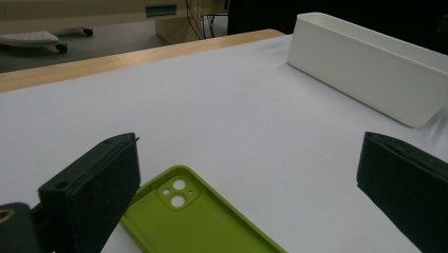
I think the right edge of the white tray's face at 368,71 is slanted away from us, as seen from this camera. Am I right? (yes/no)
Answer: no
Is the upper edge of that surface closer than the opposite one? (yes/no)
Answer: yes
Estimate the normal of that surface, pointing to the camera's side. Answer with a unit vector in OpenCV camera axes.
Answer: x=-0.74, y=0.40, z=-0.53
